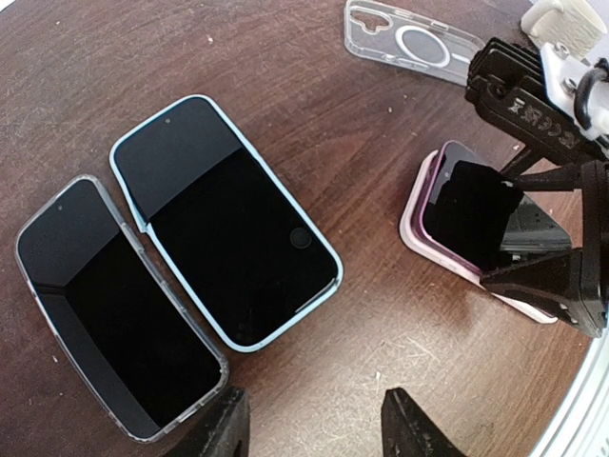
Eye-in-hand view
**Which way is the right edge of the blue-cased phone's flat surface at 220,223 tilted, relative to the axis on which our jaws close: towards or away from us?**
Away

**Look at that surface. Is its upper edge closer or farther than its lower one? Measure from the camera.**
Farther

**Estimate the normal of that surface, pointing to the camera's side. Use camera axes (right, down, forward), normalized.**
x=0.13, y=-0.26, z=-0.96

